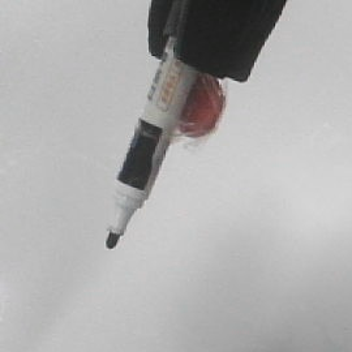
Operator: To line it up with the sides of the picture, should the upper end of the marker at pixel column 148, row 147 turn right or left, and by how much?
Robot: turn it 21° left
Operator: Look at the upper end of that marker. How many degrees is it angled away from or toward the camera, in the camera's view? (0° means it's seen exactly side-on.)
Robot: 15° toward
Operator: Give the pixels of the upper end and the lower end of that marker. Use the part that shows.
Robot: column 186, row 44 and column 109, row 248
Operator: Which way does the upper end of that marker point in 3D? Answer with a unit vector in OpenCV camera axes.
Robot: x=0.36, y=-0.89, z=-0.28
